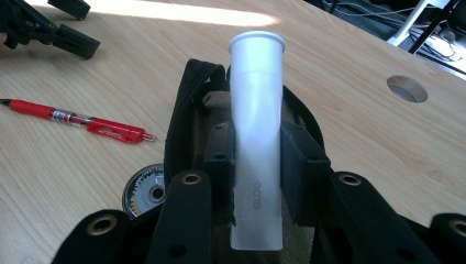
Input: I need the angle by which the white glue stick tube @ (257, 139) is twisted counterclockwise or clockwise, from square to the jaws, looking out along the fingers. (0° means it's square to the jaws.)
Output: Clockwise by 1 degree
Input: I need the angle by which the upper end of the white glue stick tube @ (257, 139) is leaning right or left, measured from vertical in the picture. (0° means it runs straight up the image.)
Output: 0 degrees
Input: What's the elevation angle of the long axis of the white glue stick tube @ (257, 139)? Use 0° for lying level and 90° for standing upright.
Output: 28 degrees
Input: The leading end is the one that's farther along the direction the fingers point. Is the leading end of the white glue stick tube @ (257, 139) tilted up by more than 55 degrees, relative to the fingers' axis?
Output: Yes
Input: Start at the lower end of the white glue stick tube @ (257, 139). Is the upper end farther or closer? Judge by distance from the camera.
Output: Farther
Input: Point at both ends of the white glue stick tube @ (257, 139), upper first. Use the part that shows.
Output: (257, 31) and (257, 250)
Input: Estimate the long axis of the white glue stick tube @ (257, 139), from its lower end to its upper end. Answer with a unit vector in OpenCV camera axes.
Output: x=0.02, y=-0.99, z=0.15
